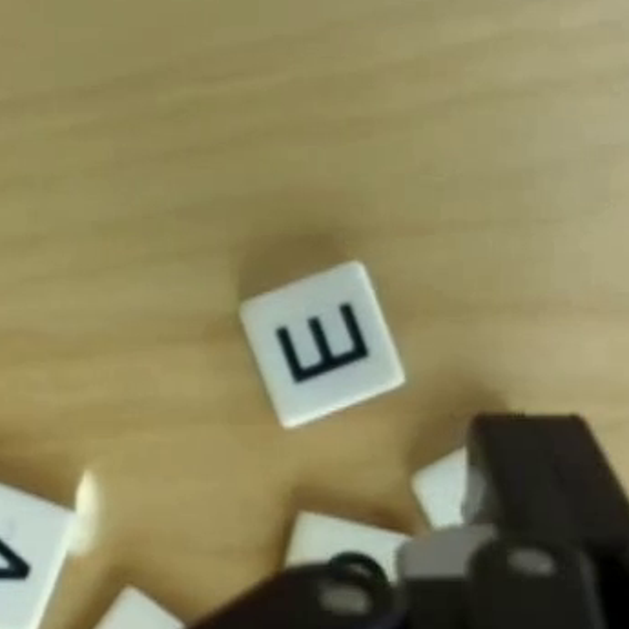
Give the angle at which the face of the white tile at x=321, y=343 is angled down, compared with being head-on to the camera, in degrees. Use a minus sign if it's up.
-1
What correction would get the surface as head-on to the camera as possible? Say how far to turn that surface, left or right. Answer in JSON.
{"turn": "left", "degrees": 5}
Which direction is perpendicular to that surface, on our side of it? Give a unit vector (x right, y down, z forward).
(0.08, -0.03, -1.00)
